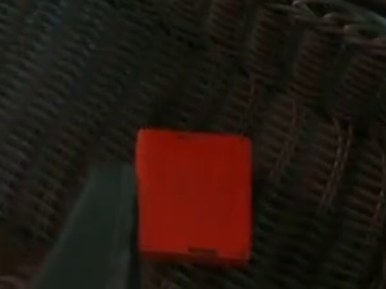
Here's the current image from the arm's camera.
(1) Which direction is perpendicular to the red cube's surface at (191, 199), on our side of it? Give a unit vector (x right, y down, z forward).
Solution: [0.03, -0.22, -0.98]
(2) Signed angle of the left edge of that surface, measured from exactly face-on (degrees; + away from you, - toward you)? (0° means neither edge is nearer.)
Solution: -2
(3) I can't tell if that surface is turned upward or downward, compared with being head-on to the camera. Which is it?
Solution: upward
